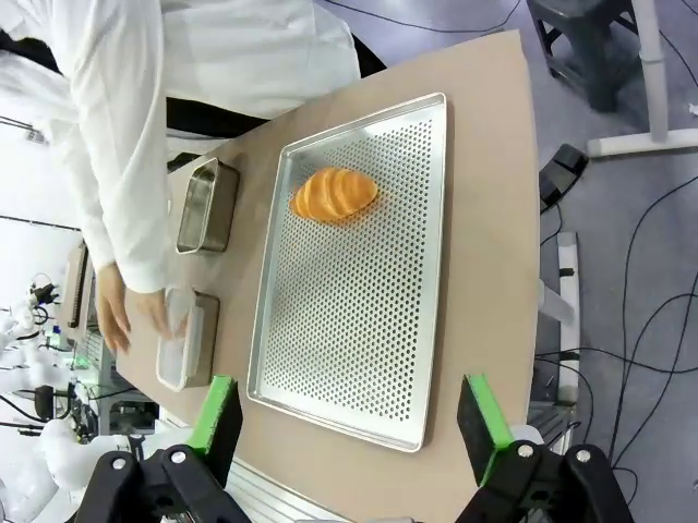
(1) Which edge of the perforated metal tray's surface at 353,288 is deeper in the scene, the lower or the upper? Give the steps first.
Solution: Normal (right, down, forward): (-0.66, -0.21, -0.72)
Result: The upper edge
